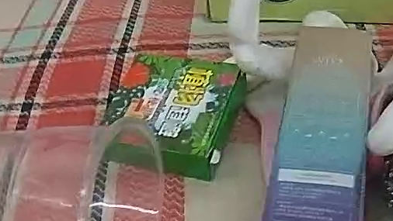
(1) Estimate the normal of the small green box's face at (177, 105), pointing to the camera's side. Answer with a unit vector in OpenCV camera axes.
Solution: (-0.17, -0.65, -0.74)
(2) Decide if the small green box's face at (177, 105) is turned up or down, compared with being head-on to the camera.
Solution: up
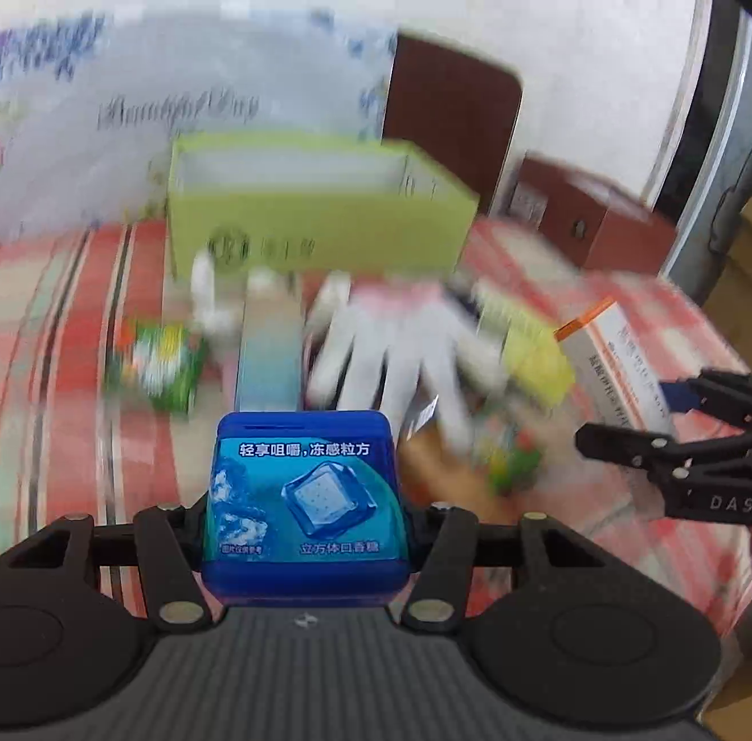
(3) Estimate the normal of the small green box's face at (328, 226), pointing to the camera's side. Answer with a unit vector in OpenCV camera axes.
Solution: (0.32, 0.75, -0.58)
